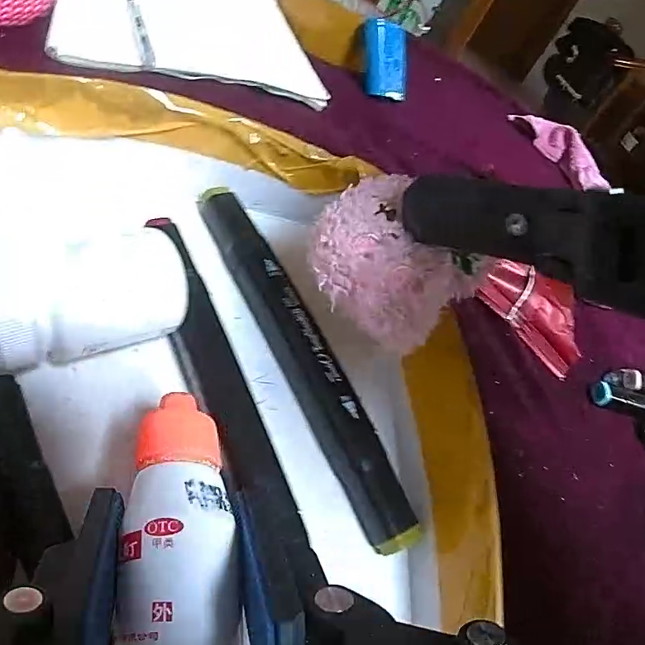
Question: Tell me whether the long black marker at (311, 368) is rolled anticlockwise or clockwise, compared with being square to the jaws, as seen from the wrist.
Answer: anticlockwise

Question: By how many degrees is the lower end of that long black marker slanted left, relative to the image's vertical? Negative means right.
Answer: -28

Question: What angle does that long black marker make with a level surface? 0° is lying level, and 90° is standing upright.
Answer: 2°

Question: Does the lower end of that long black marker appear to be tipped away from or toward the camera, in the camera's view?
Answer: toward the camera

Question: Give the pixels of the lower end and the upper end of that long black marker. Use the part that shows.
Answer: (400, 552) and (209, 190)

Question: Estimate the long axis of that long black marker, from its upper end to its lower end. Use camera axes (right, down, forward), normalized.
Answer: (0.47, 0.81, -0.35)

